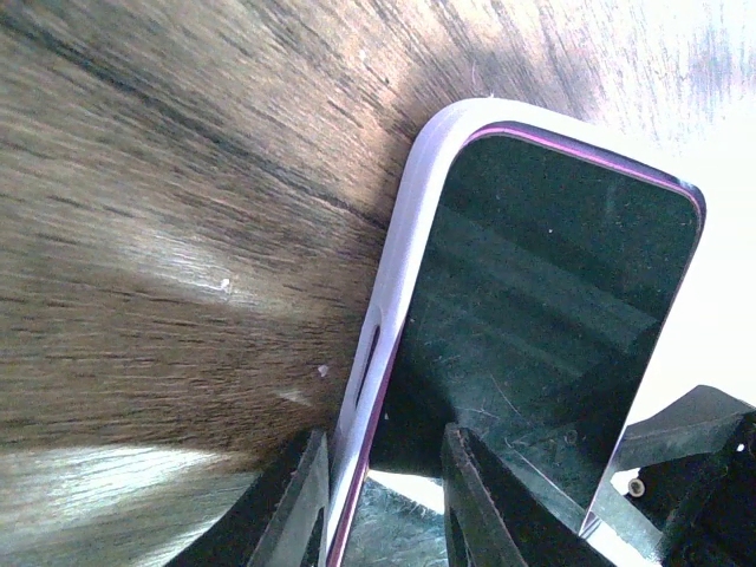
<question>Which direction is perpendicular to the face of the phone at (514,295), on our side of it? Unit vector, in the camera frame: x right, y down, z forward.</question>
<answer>x=0.35, y=0.32, z=-0.88</answer>
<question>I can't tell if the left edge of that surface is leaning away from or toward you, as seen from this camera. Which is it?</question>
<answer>toward</answer>
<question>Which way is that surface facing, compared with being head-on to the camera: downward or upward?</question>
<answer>down</answer>
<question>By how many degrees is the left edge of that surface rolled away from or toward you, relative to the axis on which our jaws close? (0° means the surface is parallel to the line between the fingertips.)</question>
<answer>21° toward</answer>
